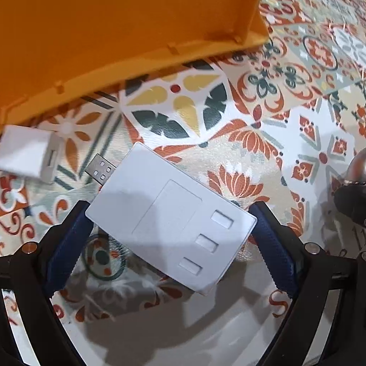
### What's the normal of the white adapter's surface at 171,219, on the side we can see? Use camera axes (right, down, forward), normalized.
(0.03, -0.19, -0.98)

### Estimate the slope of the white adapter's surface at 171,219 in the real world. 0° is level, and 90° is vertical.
2°.

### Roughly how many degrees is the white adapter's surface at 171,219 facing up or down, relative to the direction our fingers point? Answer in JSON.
{"direction": "up", "degrees": 36}

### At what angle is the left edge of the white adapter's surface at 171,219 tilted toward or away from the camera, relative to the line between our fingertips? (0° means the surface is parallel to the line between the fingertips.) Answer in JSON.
{"direction": "away", "degrees": 2}

